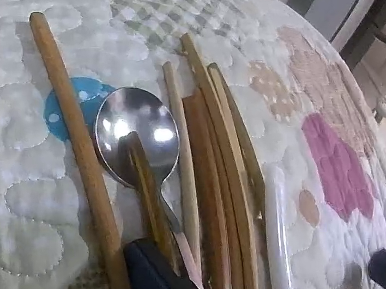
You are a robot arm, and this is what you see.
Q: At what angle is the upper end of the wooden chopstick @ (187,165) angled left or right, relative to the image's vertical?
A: 7° left
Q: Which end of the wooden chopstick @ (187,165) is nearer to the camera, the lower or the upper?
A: lower
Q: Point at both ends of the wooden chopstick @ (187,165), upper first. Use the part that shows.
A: (167,61) and (193,270)
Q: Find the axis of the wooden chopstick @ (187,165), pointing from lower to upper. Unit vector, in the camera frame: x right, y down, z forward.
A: x=-0.15, y=-0.83, z=0.53
